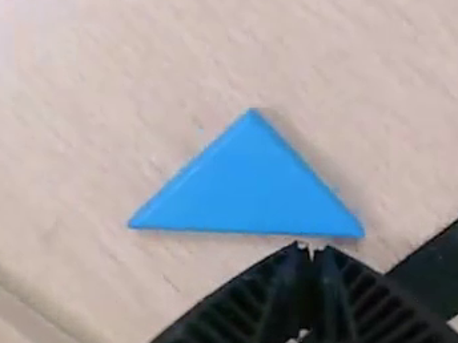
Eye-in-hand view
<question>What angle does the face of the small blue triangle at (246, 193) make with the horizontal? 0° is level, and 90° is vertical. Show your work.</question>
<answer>Normal (right, down, forward): (-0.14, 0.23, -0.96)
Up: (-0.13, 0.23, -0.96)
Result: 1°</answer>
